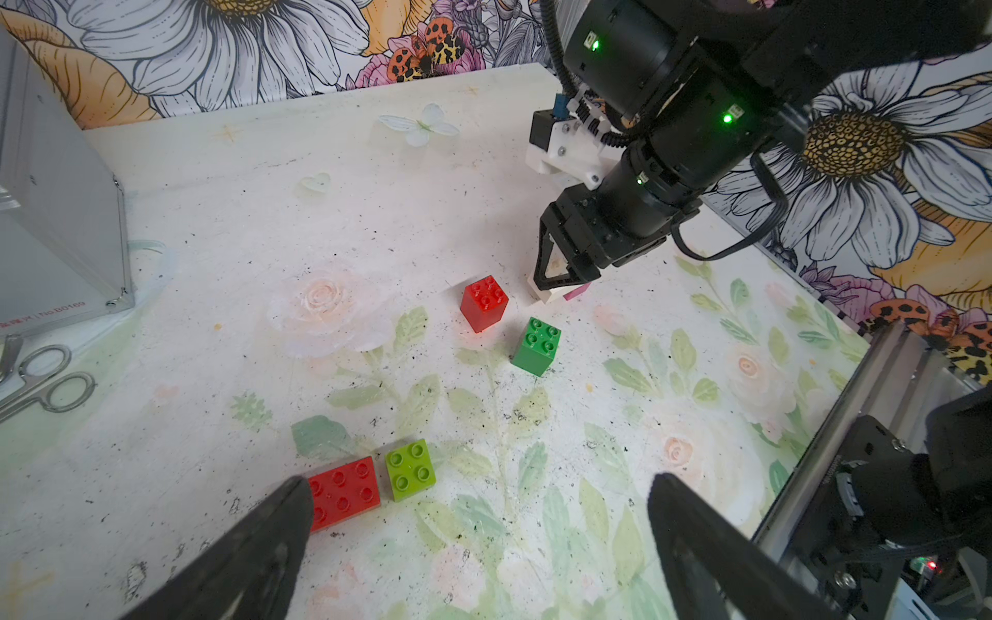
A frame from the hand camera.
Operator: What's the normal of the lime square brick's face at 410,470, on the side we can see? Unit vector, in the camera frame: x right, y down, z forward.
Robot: x=0.21, y=-0.50, z=-0.84
